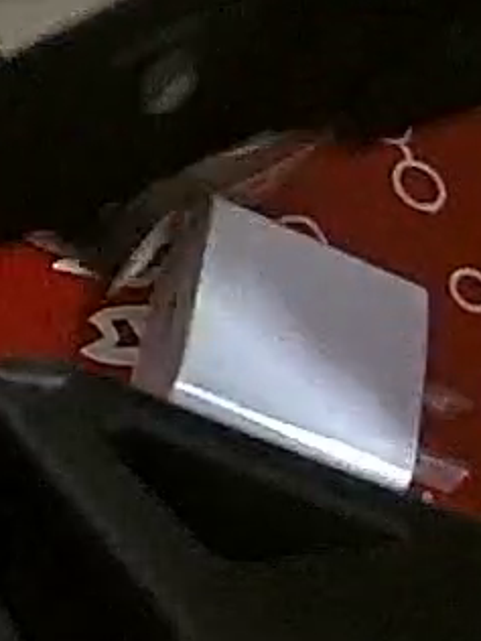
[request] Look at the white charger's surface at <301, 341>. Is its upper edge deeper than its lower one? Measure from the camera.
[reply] Yes.
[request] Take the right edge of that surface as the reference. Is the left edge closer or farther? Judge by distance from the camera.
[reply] Closer.
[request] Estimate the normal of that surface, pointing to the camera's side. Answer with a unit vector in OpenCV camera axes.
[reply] (0.46, -0.53, -0.71)
